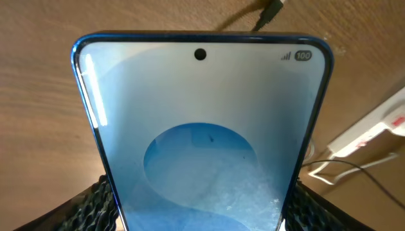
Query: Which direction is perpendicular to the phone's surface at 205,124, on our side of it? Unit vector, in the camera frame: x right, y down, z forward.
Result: (-0.04, 0.47, -0.88)
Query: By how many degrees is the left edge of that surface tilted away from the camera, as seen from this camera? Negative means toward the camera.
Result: 2
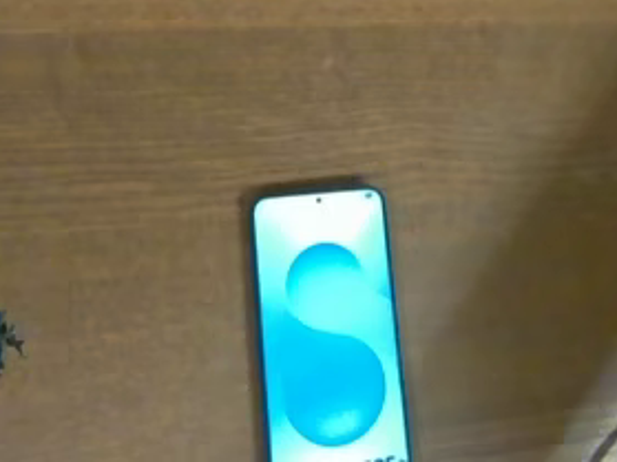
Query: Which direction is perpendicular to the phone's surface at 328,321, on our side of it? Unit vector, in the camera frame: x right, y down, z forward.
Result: (0.19, 0.00, -0.98)
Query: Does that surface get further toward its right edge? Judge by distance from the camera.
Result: yep
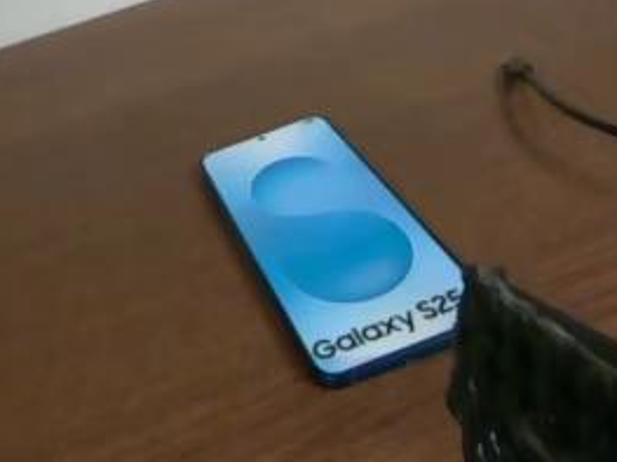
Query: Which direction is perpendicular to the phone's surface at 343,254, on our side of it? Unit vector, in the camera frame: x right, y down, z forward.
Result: (-0.13, -0.72, -0.68)
